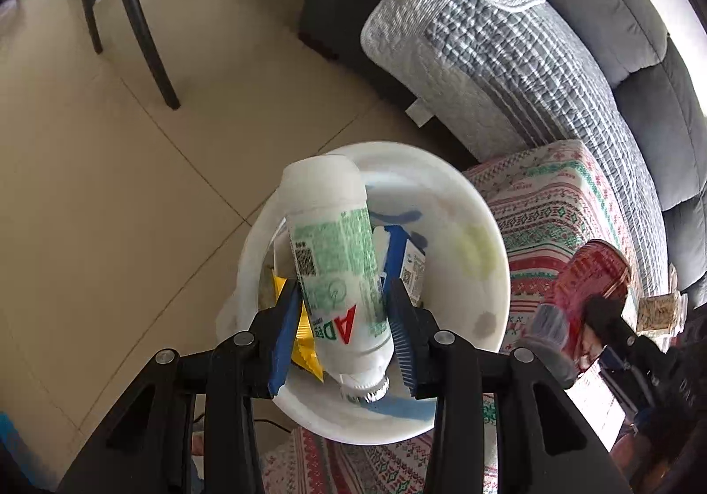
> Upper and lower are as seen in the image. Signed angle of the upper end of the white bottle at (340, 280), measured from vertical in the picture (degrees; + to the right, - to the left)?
-12
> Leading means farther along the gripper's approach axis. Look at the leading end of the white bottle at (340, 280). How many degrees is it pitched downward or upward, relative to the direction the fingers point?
up by 72 deg
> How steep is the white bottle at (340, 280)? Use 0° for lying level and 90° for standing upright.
7 deg
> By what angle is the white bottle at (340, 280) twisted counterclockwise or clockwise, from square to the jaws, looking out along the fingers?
CCW by 13 deg
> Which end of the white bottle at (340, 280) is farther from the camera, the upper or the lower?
lower
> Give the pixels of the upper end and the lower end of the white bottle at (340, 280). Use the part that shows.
(315, 156) and (368, 402)
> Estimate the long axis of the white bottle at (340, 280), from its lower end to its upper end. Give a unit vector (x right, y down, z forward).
x=-0.20, y=-0.98, z=-0.07
